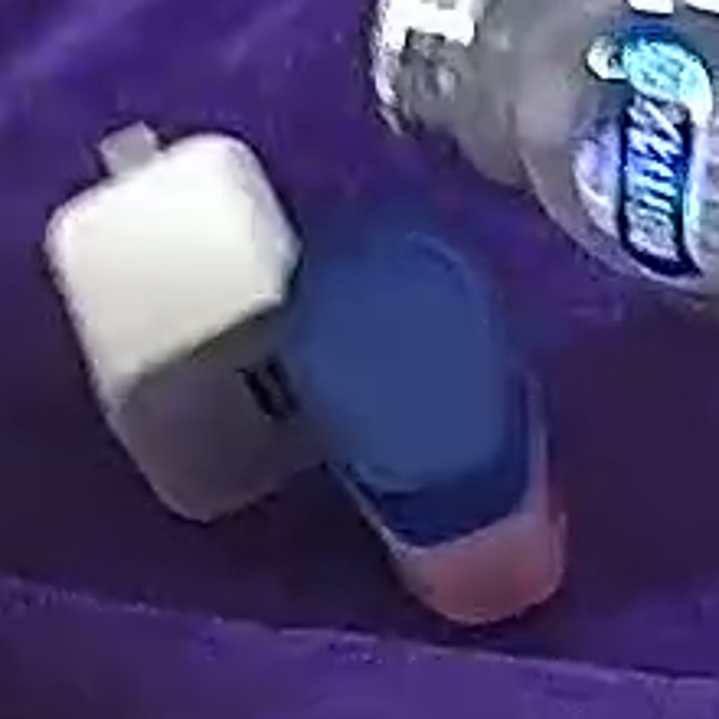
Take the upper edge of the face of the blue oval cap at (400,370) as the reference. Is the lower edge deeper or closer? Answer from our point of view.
closer

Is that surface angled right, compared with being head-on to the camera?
no

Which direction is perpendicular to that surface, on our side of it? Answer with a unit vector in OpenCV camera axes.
(-0.29, -0.53, -0.80)

